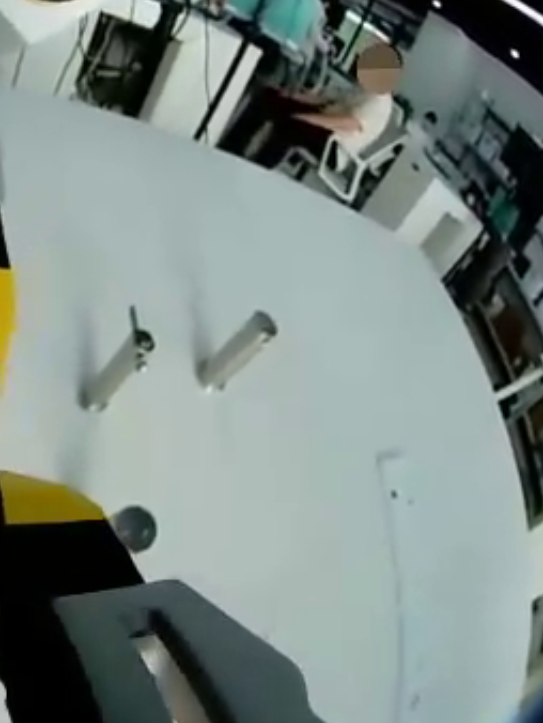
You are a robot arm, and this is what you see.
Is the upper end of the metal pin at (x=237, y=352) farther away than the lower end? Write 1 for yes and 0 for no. 0
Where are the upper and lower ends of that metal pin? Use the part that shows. (x=270, y=317) and (x=202, y=386)
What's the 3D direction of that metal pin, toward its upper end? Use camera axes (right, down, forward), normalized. [0.63, -0.54, -0.55]
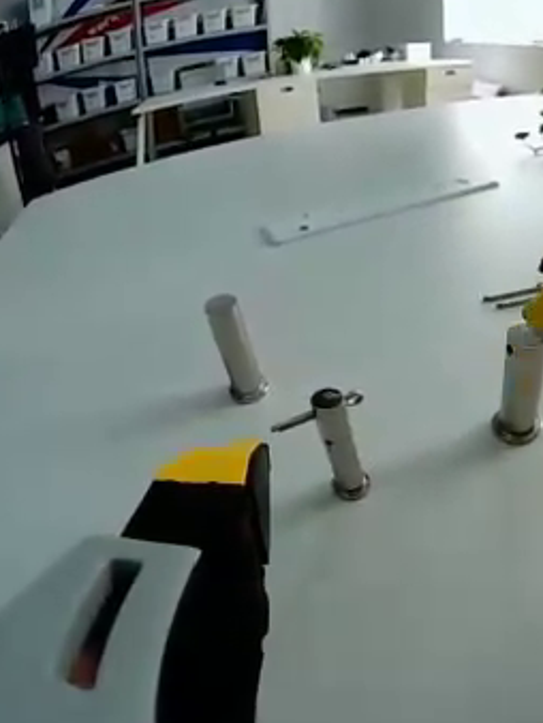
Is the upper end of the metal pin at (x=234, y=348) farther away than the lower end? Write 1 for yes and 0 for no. 0
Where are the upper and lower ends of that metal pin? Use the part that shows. (x=217, y=295) and (x=254, y=401)
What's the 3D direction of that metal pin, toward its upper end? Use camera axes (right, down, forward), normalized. [-0.23, -0.77, -0.60]
